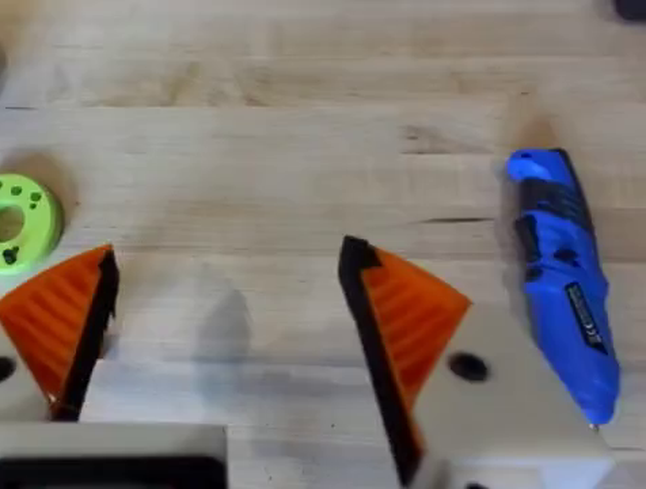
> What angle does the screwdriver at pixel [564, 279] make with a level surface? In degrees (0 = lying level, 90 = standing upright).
3°
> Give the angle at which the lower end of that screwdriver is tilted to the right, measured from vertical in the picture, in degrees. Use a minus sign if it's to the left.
12
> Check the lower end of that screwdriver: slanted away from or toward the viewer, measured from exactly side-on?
Toward the viewer
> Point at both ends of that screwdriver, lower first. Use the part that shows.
[595, 427] and [537, 144]
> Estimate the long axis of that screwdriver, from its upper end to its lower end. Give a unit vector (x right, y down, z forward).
(0.07, 0.97, -0.25)
